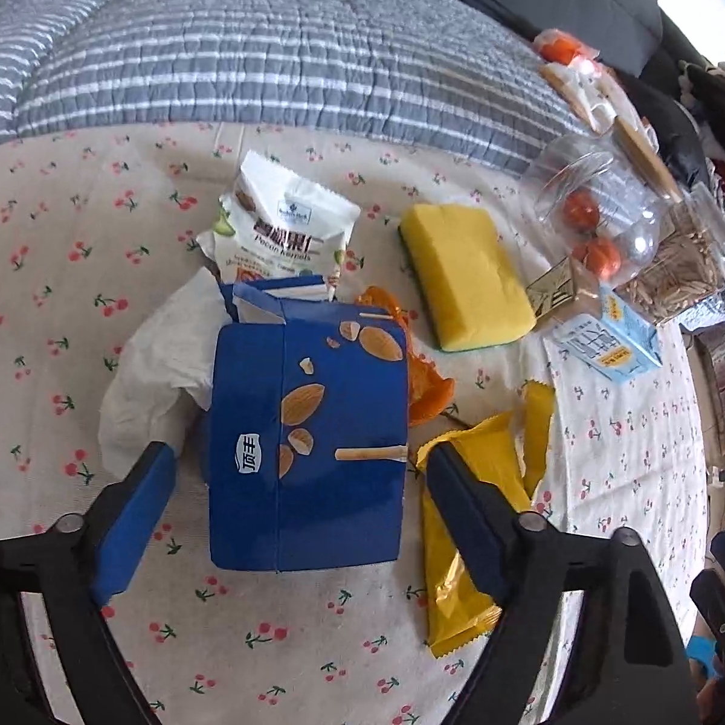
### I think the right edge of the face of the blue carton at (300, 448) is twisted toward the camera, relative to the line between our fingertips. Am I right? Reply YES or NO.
NO

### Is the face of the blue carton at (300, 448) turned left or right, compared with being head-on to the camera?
right

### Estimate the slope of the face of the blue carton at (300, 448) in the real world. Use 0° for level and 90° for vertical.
10 degrees

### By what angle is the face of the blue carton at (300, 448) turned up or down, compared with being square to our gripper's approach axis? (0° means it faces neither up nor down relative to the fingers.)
up by 25 degrees

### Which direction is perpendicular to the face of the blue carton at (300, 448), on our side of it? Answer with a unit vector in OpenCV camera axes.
(0.33, -0.13, -0.93)

